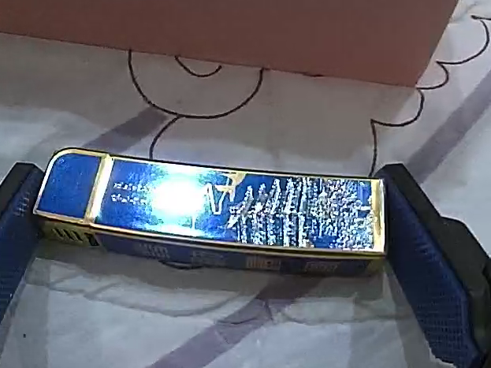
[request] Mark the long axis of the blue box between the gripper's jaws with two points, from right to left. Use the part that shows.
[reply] (387, 231) and (37, 189)
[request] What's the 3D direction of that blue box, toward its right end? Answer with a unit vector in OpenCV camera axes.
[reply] [0.99, 0.11, -0.04]
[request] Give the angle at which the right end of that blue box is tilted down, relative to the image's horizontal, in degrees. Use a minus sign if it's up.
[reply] 7
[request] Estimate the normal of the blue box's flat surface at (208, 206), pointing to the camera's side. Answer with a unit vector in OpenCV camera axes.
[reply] [0.01, -0.43, -0.90]
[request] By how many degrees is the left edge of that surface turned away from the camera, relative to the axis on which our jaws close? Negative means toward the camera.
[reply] 3
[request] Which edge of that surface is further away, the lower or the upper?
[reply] Upper
